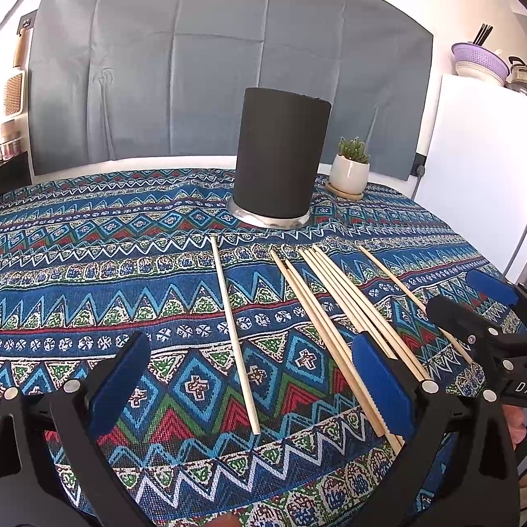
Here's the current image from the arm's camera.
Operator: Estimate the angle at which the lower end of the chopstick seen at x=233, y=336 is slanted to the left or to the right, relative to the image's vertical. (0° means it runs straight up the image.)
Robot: 13 degrees to the right
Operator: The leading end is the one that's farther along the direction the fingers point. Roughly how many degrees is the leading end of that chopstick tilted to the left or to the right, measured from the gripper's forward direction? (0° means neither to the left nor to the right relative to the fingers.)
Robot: 13 degrees to the left
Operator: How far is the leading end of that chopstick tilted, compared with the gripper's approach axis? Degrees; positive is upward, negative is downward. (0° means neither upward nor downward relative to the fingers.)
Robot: 22
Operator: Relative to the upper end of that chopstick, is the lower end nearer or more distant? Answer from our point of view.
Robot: nearer
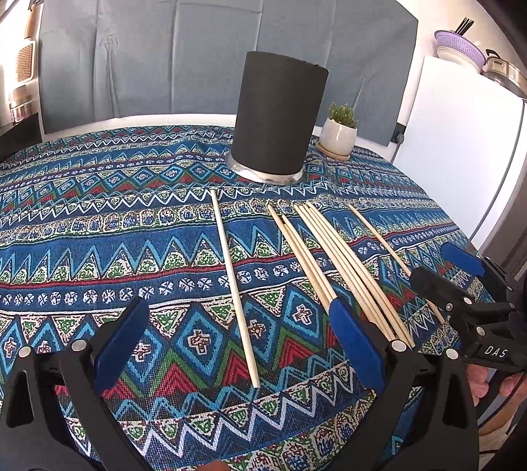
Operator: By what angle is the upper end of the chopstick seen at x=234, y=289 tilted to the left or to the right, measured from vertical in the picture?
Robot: 13 degrees to the left
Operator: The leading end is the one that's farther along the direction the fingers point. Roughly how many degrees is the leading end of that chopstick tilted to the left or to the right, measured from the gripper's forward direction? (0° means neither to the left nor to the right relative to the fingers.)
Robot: 12 degrees to the left
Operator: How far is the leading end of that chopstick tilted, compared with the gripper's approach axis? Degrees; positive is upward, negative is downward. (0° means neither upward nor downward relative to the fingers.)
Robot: 29
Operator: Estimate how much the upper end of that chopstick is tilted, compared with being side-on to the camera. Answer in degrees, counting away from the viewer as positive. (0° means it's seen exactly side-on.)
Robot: 40
